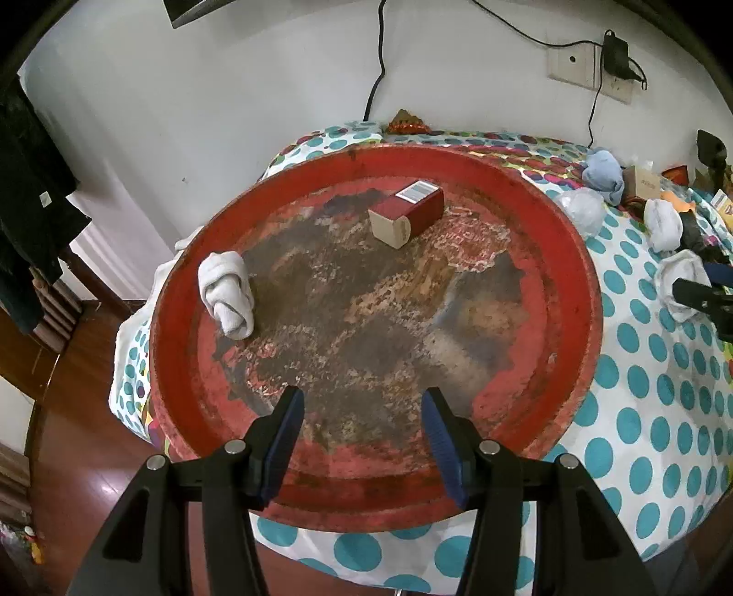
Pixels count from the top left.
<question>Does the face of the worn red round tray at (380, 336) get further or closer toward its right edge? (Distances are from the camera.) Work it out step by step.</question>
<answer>Normal (right, down, forward): (-0.17, -0.61, -0.77)
Result: closer</answer>
